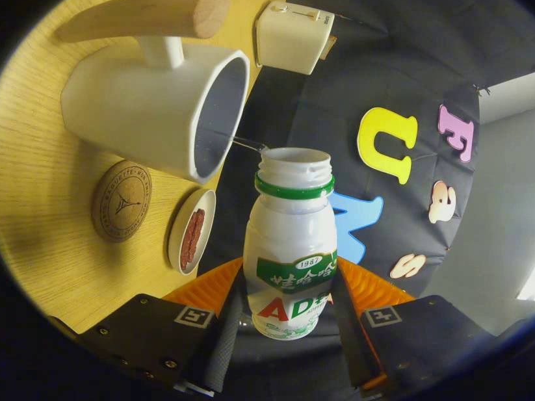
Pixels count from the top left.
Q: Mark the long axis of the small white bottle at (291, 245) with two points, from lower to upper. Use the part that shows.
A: (283, 339) and (298, 147)
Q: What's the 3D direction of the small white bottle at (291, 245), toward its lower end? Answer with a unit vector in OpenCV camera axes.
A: [-0.04, 0.97, 0.24]
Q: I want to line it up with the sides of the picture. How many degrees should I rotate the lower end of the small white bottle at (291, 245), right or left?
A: Turn it 4 deg right.
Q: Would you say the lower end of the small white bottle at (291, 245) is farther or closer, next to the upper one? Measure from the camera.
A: Farther.
